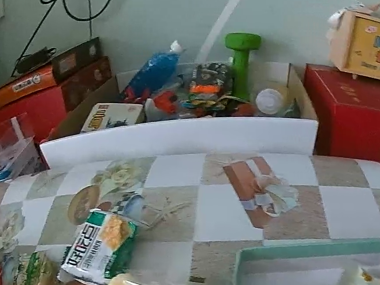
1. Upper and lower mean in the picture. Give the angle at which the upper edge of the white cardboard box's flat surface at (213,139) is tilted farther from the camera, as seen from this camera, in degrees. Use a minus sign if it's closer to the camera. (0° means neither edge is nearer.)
-17
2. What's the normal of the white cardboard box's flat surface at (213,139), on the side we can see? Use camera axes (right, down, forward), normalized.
[-0.16, 0.29, -0.94]
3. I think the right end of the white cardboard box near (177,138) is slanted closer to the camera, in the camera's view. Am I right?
Yes
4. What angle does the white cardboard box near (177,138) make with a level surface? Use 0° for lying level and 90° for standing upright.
1°
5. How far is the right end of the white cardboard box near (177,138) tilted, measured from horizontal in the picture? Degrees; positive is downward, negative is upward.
-4
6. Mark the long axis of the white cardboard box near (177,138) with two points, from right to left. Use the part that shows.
(316,139) and (41,157)
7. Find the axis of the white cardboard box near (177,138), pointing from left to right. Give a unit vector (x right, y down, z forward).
[0.98, -0.02, -0.19]
